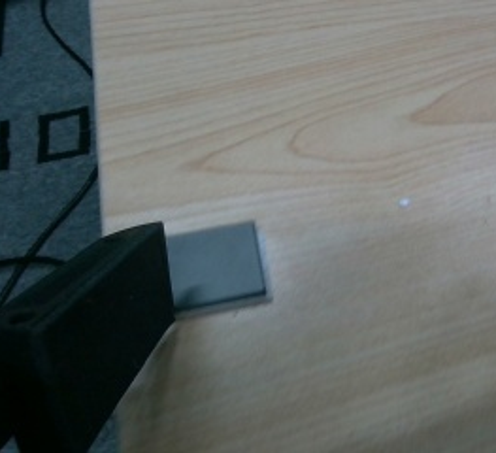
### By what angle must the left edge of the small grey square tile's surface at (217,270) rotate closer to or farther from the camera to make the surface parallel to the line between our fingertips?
turn it 1° farther from the camera

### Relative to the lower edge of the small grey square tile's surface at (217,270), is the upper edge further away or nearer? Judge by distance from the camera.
further away

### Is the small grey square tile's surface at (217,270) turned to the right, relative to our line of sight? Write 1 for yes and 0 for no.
0

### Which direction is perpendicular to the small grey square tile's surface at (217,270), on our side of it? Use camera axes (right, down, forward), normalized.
x=-0.16, y=-0.47, z=-0.87

